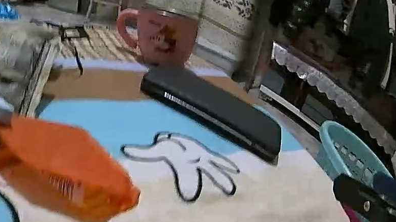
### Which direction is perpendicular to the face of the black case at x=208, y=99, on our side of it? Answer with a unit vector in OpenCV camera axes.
[0.35, -0.84, -0.42]

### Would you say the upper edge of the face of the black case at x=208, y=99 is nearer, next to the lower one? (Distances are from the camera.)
No

